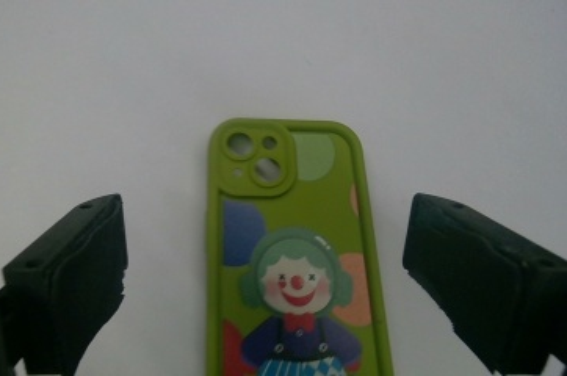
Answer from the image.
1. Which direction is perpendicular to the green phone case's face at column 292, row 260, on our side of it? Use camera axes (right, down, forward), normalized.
x=0.21, y=-0.31, z=-0.93
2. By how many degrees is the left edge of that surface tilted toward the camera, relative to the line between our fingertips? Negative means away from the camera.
4
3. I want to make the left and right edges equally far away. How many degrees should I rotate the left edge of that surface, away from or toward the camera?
Turn it 14° away from the camera
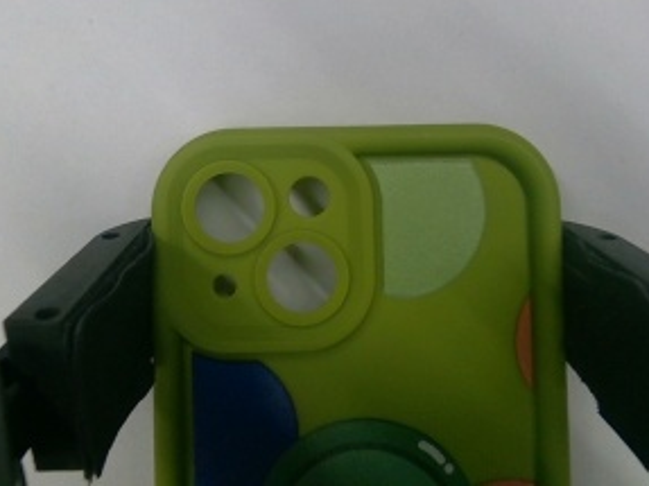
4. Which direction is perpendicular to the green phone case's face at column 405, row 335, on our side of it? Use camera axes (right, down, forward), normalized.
x=0.04, y=0.02, z=-1.00
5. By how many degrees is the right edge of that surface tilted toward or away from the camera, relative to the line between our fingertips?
0°
